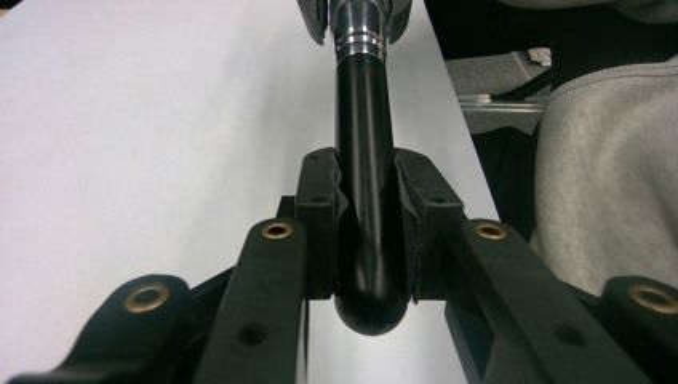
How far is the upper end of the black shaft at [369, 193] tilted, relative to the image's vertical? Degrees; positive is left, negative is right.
3
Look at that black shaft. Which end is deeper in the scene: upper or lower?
upper
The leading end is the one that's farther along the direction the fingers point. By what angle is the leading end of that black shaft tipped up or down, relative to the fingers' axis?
43° up
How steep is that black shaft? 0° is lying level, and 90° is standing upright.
12°
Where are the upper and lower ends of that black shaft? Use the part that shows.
[362, 54] and [376, 333]
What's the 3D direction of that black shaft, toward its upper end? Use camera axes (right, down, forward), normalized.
[0.00, -0.88, 0.48]
